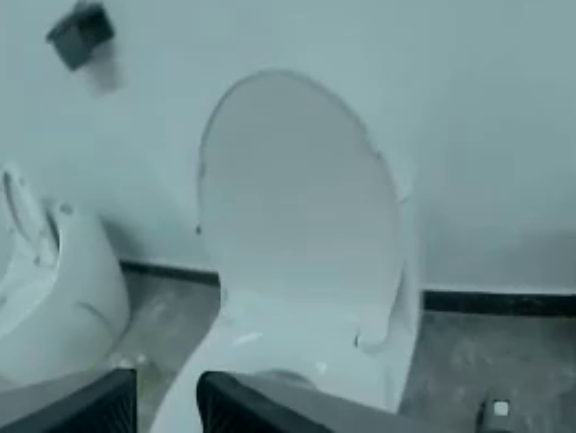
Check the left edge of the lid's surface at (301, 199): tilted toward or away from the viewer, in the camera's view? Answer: away from the viewer
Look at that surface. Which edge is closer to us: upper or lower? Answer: the upper edge
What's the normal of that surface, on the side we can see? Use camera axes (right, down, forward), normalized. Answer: [-0.35, 0.39, -0.85]
